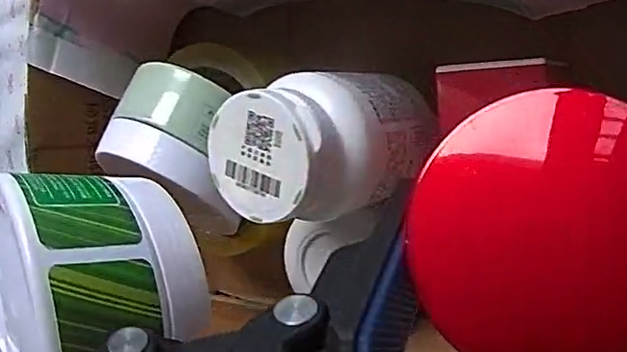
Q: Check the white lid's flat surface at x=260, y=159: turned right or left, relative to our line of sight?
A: left
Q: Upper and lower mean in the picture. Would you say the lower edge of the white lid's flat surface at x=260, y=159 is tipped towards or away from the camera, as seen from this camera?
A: away from the camera
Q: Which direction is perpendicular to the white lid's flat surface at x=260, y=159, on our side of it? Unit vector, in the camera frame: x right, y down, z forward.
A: [-0.55, 0.17, -0.81]
